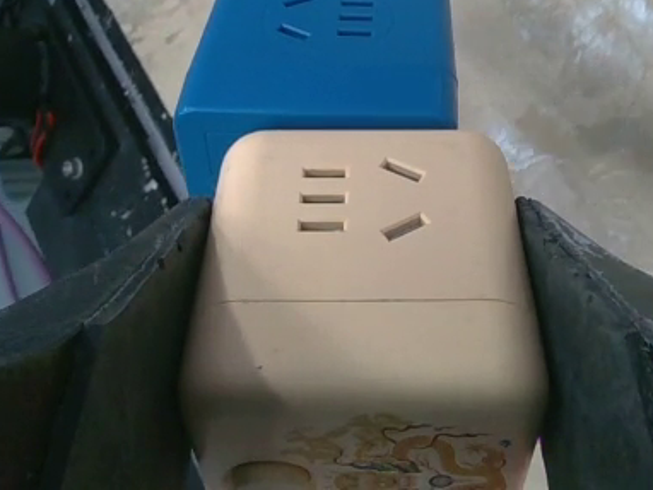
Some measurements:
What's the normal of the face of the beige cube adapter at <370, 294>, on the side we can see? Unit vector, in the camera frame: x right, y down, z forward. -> x=-0.06, y=-0.58, z=-0.82
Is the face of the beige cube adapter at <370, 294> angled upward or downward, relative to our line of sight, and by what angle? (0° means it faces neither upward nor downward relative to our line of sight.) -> 32 deg up
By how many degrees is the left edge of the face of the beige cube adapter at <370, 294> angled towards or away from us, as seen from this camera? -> 1 deg away
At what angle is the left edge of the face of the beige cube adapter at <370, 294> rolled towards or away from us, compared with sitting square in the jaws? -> 0 deg
